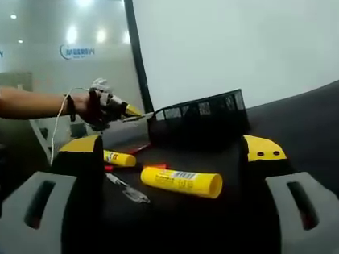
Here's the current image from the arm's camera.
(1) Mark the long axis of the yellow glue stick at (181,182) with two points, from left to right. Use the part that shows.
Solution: (141,174) and (222,185)
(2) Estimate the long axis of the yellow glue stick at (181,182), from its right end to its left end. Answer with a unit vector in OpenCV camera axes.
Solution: x=-0.72, y=0.09, z=0.69
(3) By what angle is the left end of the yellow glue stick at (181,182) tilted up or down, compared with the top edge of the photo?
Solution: up by 8 deg
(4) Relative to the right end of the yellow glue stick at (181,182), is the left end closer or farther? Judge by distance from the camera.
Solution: farther
